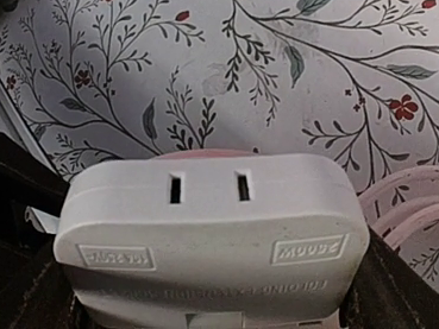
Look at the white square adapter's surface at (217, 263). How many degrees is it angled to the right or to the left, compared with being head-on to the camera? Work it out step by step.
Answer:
Normal (right, down, forward): (0.05, 0.64, -0.77)
Result: Right by 4°
